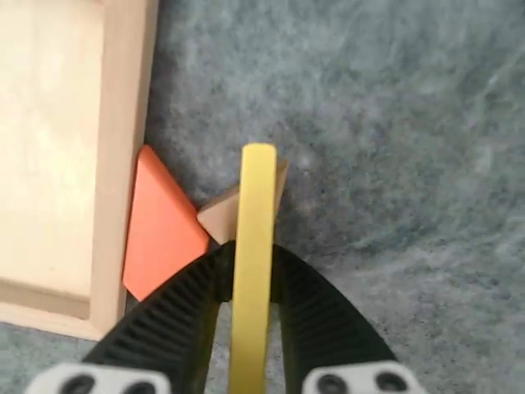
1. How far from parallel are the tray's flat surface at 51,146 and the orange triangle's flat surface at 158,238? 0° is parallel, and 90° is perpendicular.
3°
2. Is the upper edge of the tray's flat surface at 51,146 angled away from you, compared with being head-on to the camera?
no
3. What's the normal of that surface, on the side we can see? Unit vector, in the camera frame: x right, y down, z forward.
(-0.06, 0.45, -0.89)
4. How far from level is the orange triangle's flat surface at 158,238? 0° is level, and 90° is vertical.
1°
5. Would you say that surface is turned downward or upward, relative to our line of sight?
downward
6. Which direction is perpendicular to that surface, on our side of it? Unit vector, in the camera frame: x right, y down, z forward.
(-0.01, 0.45, -0.89)
